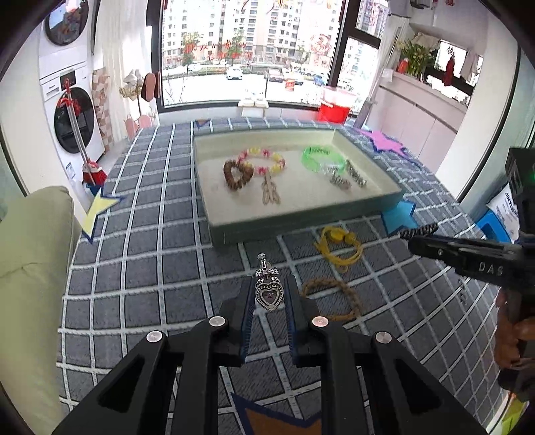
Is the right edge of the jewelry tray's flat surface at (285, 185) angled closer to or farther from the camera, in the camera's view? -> Farther
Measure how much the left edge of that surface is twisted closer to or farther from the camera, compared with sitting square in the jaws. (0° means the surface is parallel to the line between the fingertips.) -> Closer by 6 degrees
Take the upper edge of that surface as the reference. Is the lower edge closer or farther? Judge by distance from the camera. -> Closer
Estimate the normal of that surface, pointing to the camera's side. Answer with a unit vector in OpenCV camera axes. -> x=0.11, y=-0.68, z=-0.72
